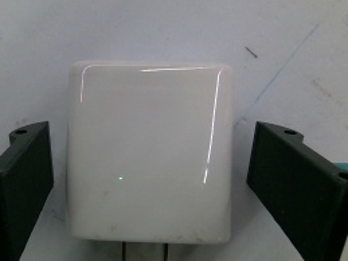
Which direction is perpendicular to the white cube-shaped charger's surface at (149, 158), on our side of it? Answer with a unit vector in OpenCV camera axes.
x=0.12, y=-0.01, z=-0.99
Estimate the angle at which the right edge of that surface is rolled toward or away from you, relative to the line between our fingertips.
2 degrees toward.
